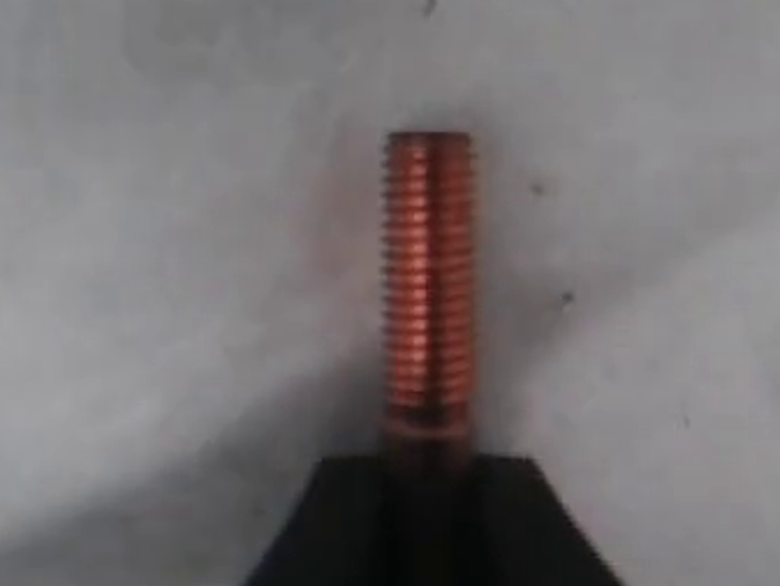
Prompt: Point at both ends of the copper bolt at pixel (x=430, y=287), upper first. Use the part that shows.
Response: (x=427, y=132) and (x=432, y=444)

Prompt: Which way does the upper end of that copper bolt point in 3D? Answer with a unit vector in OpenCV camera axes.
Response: [-0.02, -1.00, -0.07]

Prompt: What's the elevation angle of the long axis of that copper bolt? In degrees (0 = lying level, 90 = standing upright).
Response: 13°

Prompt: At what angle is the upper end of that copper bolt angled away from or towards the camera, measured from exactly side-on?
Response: 4° towards

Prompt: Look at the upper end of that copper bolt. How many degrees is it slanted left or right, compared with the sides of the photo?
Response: 1° left

